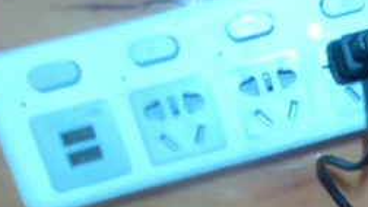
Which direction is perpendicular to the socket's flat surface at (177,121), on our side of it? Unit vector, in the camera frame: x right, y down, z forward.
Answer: (-0.16, -0.05, -0.99)
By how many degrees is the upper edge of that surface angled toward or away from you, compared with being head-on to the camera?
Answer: Away by 1°
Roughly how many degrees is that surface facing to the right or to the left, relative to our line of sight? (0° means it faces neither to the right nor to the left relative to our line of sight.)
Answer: Left by 10°
